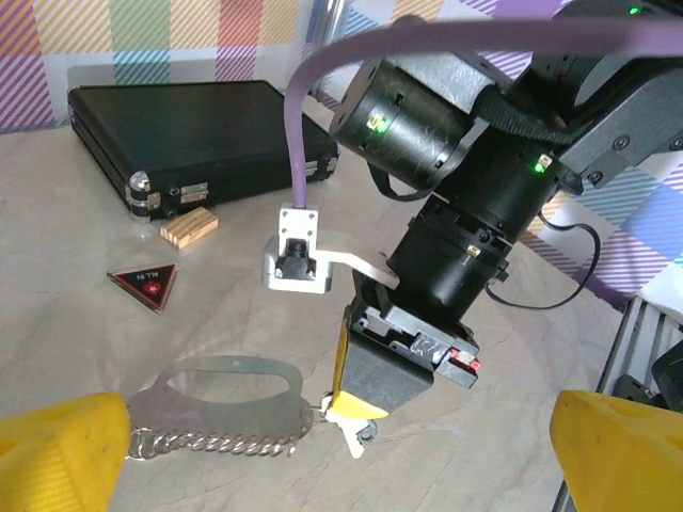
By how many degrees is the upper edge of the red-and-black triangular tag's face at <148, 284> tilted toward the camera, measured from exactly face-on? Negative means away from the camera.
-42

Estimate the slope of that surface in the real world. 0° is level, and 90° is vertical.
2°

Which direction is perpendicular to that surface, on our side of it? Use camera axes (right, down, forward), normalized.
x=0.30, y=-0.72, z=-0.63

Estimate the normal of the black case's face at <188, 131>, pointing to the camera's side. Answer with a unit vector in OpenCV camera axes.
x=0.30, y=-0.70, z=-0.65

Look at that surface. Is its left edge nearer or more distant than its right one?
nearer

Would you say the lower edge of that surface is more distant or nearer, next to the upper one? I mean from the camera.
nearer

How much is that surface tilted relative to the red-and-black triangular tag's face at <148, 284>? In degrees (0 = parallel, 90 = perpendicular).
1°

